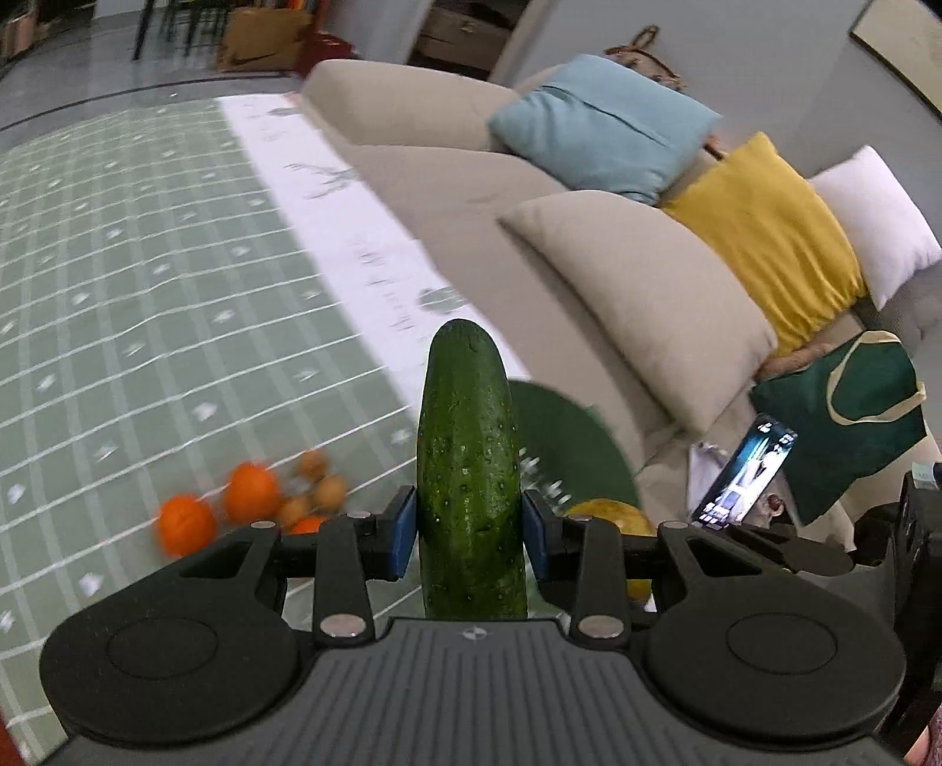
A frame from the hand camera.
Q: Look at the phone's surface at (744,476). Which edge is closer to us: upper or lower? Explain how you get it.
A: Normal (right, down, forward): x=-0.16, y=0.29, z=-0.94
Result: Upper
